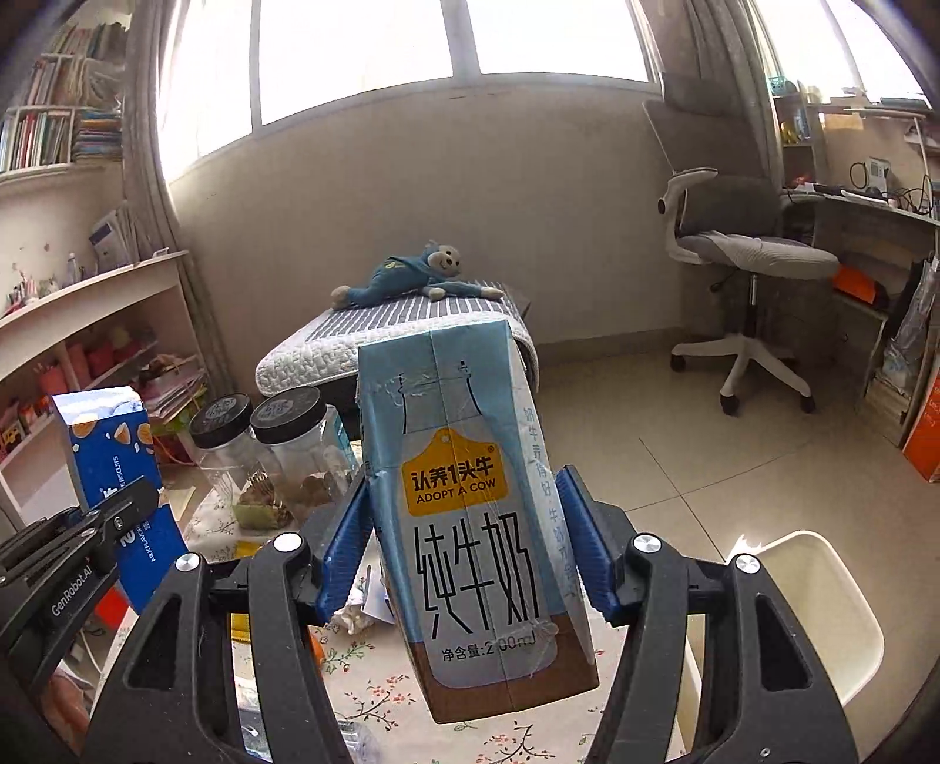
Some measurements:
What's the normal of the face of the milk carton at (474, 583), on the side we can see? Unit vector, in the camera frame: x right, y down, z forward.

(-0.05, -0.43, -0.90)

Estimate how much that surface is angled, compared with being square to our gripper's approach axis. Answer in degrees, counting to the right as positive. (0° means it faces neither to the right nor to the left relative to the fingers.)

-4

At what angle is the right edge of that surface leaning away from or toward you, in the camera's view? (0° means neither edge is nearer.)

toward by 2 degrees

